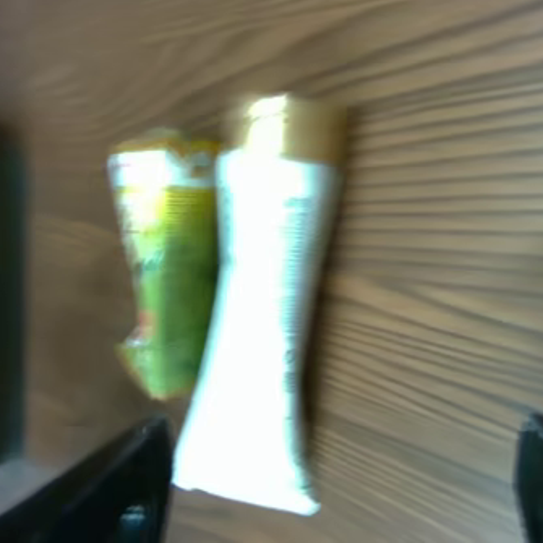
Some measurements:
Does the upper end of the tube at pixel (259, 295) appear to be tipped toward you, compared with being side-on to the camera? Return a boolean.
True
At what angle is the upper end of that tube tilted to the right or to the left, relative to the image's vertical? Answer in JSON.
{"direction": "right", "degrees": 9}
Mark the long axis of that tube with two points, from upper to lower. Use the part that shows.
(291, 96) and (225, 509)
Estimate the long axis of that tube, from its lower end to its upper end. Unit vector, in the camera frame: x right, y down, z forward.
[0.15, -0.93, -0.32]
